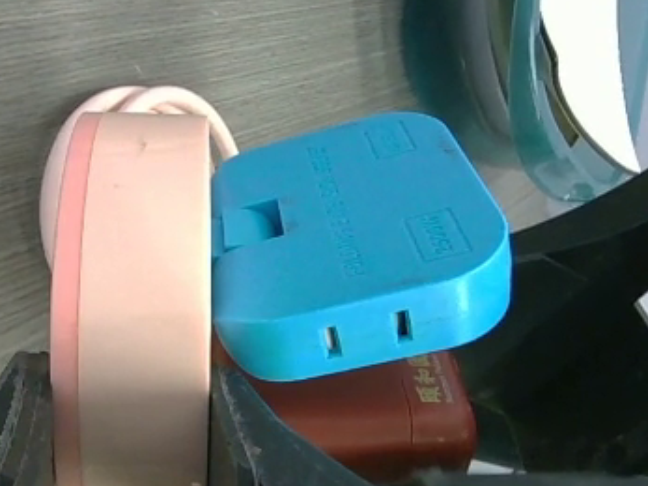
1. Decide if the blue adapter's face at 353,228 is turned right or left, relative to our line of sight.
Left.
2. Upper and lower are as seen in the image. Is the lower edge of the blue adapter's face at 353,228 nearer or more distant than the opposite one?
Nearer.
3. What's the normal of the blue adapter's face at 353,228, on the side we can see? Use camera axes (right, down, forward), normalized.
x=-0.15, y=-0.77, z=-0.62
